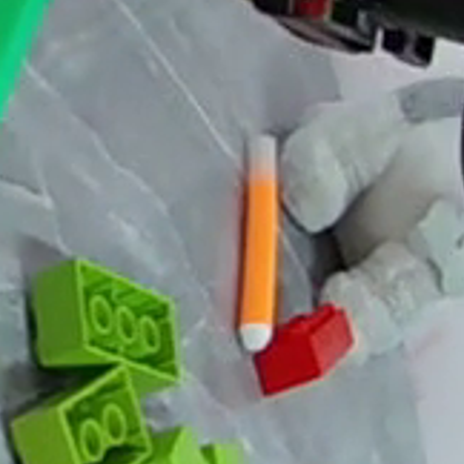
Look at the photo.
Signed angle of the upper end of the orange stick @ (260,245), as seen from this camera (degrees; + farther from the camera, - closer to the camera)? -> 46
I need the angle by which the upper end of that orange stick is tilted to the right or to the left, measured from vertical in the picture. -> right by 2 degrees
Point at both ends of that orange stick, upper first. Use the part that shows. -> (262,138) and (254,351)
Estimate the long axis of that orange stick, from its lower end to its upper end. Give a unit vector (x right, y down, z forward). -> x=0.03, y=-0.70, z=0.72
